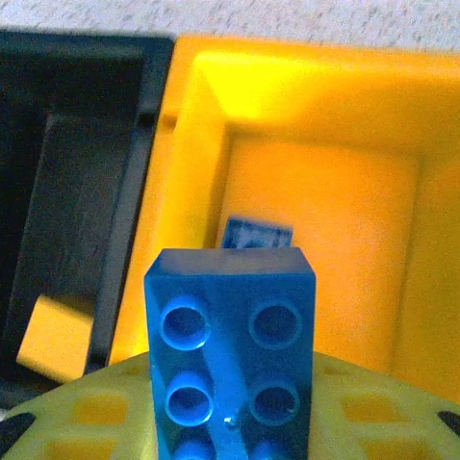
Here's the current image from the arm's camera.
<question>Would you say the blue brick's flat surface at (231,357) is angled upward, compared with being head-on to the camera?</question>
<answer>No.</answer>
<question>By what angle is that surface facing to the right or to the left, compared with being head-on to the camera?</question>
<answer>0°.</answer>
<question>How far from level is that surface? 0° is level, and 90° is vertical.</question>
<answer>22°.</answer>
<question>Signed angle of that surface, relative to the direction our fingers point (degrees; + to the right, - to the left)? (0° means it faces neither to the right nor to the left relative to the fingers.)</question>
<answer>0</answer>
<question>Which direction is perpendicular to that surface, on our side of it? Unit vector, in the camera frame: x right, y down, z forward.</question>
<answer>[-0.01, 0.19, -0.98]</answer>
